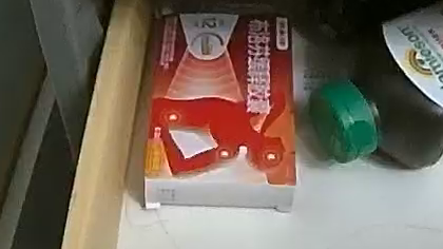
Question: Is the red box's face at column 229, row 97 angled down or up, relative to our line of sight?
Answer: up

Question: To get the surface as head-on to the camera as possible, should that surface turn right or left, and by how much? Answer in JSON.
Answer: {"turn": "left", "degrees": 4}

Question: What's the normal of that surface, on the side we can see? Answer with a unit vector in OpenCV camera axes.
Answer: x=0.05, y=-0.50, z=-0.86

